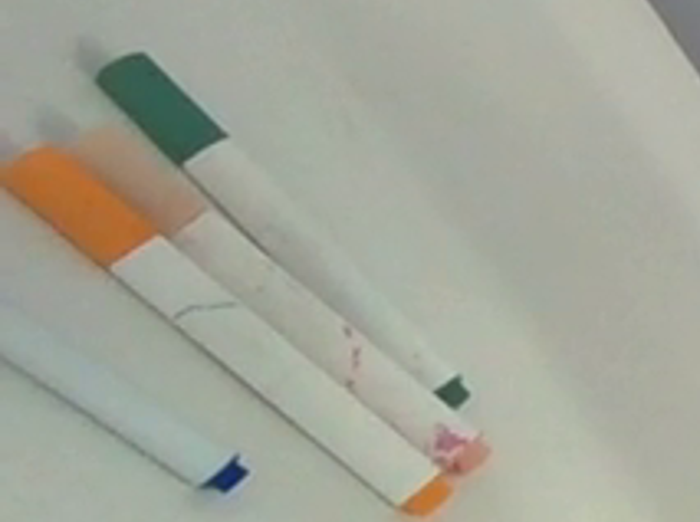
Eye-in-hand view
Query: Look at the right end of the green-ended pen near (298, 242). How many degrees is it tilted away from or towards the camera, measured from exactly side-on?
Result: towards by 10 degrees
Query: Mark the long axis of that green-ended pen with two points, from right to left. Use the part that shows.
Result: (463, 401) and (109, 62)
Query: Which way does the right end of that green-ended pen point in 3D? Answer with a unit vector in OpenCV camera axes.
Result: [0.63, 0.76, -0.14]
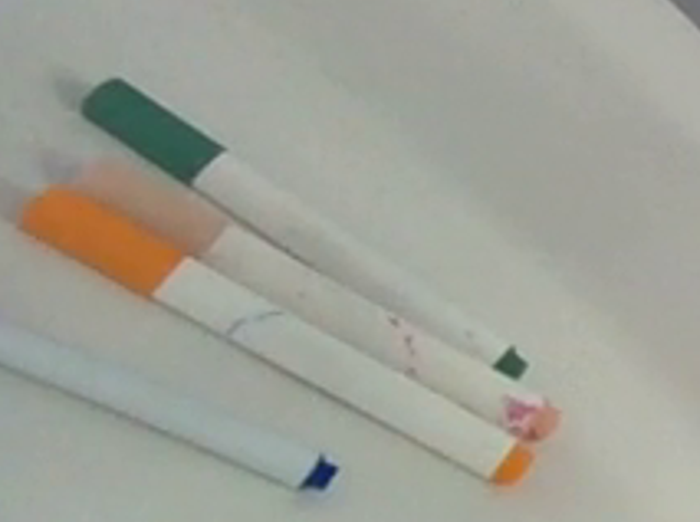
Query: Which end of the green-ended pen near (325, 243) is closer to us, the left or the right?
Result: right
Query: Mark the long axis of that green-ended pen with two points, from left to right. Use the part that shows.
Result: (91, 92) and (521, 371)
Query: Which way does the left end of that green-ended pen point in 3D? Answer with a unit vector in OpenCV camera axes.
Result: [-0.78, -0.61, 0.16]
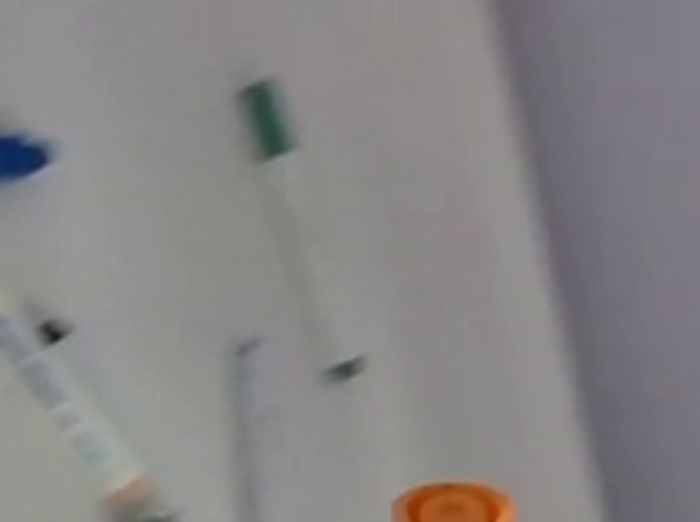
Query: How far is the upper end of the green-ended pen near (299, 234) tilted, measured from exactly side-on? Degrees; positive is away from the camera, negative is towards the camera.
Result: 2
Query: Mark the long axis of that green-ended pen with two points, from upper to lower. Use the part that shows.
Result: (254, 82) and (344, 380)
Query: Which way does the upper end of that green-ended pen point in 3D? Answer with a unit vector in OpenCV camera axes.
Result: [-0.28, -0.96, 0.00]
